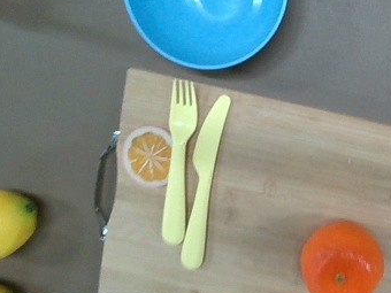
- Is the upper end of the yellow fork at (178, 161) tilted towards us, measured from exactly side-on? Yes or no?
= Yes
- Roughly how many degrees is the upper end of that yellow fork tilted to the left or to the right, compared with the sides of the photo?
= 5° right
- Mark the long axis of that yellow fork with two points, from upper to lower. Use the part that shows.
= (185, 80) and (171, 244)
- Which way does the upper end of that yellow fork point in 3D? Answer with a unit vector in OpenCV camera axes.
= x=0.09, y=-0.98, z=-0.20
